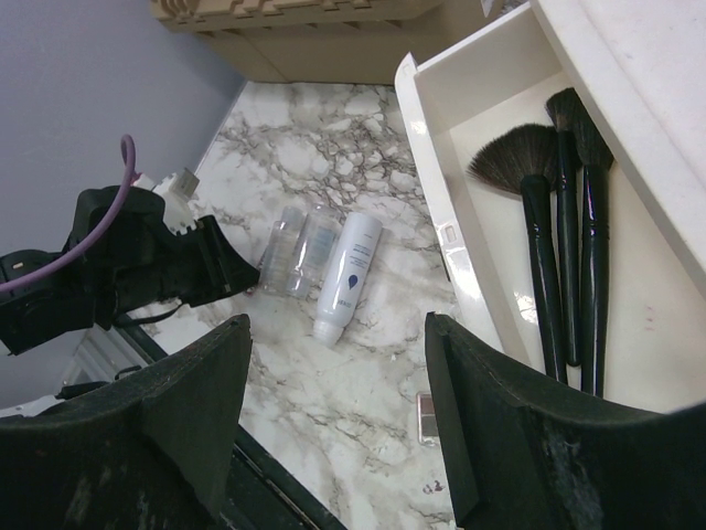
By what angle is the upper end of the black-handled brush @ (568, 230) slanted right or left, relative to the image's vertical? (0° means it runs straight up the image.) 2° left.
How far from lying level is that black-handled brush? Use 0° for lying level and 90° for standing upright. 2°.
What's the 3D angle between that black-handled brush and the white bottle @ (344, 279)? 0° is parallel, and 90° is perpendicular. 14°.
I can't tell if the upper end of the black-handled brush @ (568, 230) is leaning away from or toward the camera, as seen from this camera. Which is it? Away.
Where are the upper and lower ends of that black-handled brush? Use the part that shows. (563, 89) and (572, 365)
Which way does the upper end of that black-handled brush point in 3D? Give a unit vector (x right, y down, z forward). x=0.09, y=-0.97, z=0.24
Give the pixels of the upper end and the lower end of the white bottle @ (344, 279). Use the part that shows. (365, 214) and (323, 344)
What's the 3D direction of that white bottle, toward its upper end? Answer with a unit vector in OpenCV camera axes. x=0.30, y=-0.94, z=0.12
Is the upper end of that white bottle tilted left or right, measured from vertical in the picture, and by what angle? 18° right.
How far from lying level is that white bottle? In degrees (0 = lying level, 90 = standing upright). 1°.
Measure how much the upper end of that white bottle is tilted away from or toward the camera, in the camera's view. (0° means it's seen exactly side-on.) 5° away.
